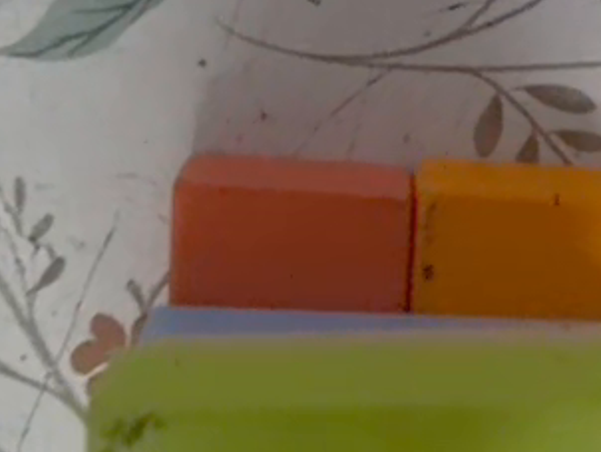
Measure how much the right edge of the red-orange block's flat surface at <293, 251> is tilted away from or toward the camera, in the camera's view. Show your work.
Normal (right, down, forward): [-0.07, 0.24, -0.97]
Result: 4° toward
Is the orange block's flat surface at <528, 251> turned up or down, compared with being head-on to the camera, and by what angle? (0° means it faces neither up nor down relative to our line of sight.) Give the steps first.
Normal (right, down, forward): [-0.08, 0.21, -0.97]
Result: 13° down
